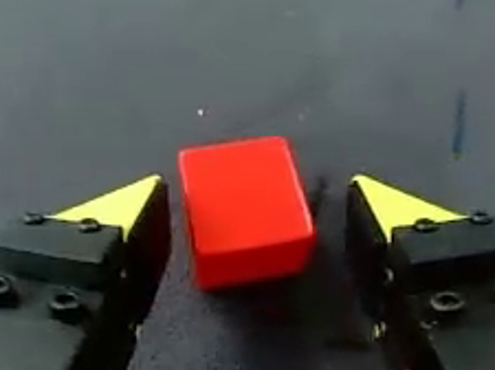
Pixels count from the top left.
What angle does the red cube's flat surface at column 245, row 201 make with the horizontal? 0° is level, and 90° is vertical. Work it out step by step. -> Normal (right, down, forward): (0.06, -0.48, -0.88)
Up: (0.04, -0.47, -0.88)
Result: 1 degree.
